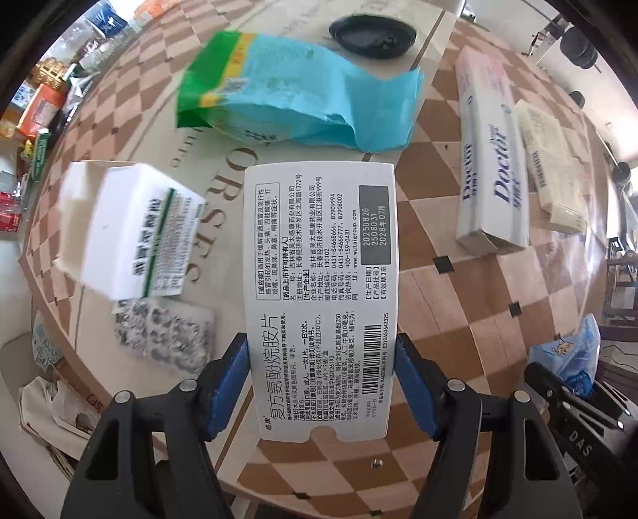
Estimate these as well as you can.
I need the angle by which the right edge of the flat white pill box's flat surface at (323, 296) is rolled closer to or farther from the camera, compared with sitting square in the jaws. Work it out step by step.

Normal (right, down, forward): x=0.07, y=-0.06, z=-1.00
Line between the fingertips: x=1.00, y=0.01, z=0.00
Result: 4° farther from the camera.

